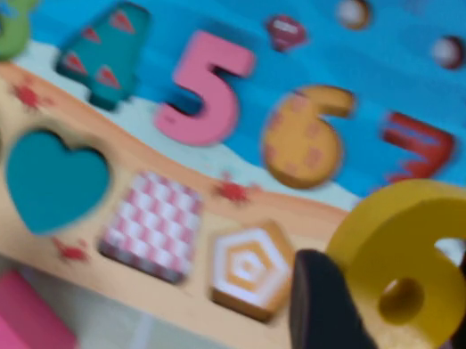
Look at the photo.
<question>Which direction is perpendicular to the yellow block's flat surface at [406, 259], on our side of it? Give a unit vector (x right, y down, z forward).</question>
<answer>x=0.19, y=0.27, z=-0.94</answer>
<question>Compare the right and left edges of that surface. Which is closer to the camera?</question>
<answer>Left.</answer>
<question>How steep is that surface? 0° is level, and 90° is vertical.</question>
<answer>11°.</answer>
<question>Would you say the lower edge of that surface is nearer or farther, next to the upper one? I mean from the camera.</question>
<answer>Farther.</answer>
